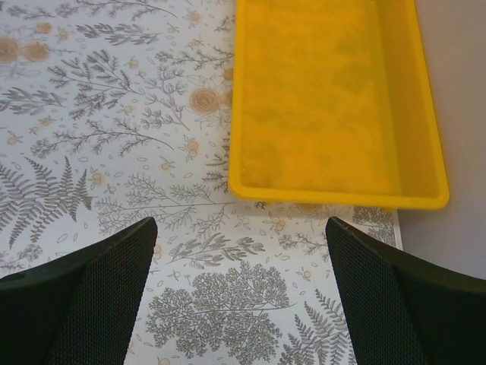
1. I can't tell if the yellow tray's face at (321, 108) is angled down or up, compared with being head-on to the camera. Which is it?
Up.
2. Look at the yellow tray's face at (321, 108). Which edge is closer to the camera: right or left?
The left edge.
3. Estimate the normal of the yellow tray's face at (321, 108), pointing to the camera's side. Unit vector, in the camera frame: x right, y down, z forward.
(0.13, -0.29, -0.95)
